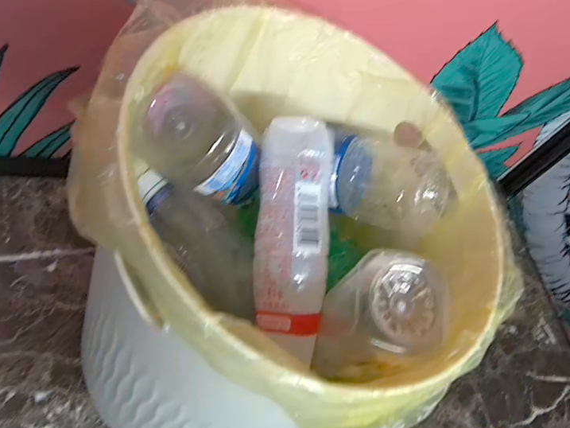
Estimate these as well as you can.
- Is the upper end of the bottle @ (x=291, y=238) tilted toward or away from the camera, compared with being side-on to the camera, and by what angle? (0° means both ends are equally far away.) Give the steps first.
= Ends: upper (x=296, y=117); lower (x=285, y=365)
Axis, lower to upper (right, down, forward): [0.05, -0.99, 0.16]
Result: 7° away from the camera.
